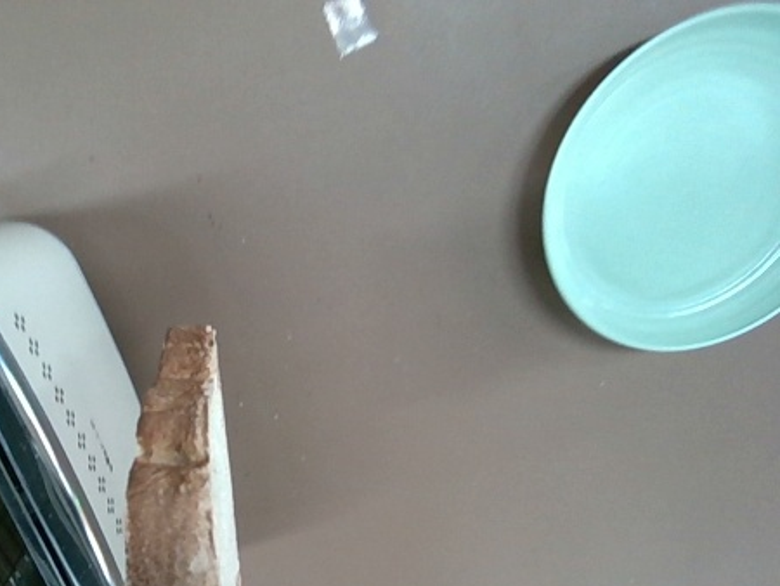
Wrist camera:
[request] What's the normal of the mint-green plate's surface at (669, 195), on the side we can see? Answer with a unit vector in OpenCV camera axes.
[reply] [0.23, 0.22, -0.95]
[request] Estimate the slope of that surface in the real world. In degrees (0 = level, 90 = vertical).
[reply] 1°
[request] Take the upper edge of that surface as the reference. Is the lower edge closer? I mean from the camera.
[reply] no
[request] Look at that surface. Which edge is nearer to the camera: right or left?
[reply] the left edge
